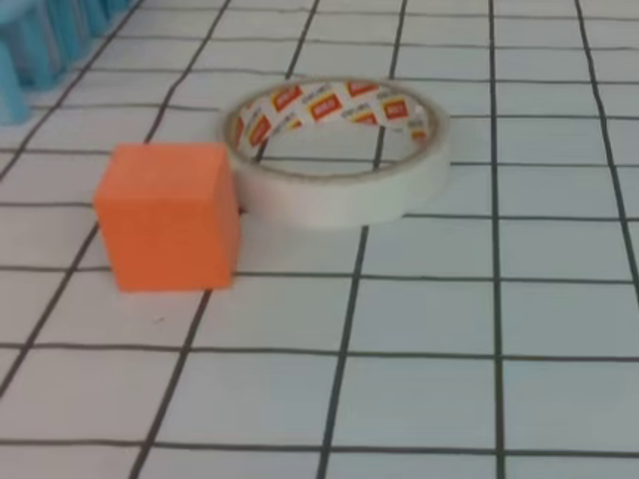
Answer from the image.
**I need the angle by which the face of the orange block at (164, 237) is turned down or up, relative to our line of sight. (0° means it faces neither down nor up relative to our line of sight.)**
33° down

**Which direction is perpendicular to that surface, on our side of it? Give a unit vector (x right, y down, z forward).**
(0.03, 0.54, -0.84)

